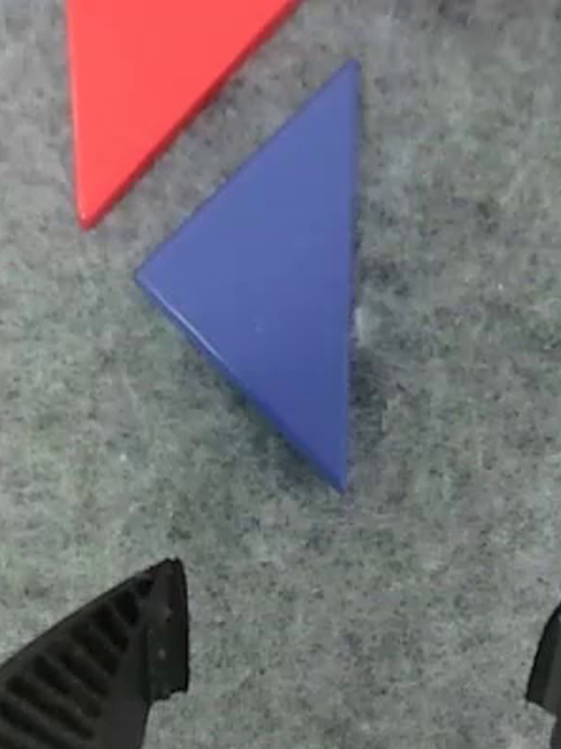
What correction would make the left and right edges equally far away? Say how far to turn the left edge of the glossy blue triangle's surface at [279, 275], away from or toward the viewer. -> turn it 8 degrees away from the viewer
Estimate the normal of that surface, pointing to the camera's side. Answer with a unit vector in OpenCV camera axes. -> (0.14, 0.01, -0.99)
